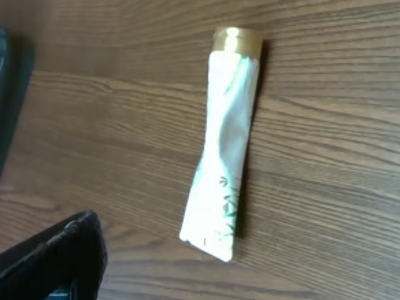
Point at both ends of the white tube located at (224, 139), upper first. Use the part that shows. (242, 28) and (205, 259)
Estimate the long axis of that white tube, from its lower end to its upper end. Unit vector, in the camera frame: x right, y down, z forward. x=0.14, y=-0.98, z=-0.12
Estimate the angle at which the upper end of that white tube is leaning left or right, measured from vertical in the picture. 9 degrees right
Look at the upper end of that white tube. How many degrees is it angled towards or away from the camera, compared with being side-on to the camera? 5 degrees towards the camera
